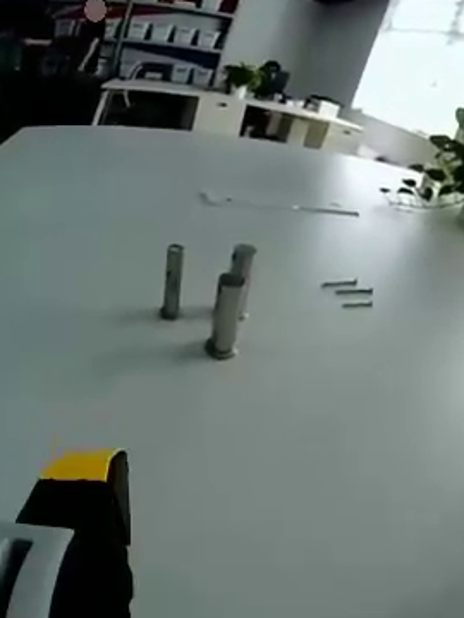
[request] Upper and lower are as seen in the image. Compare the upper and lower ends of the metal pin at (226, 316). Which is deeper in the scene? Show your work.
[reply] Ends: upper (233, 274); lower (220, 359)
Axis, lower to upper (right, down, forward): [0.13, -0.80, -0.58]
Result: lower
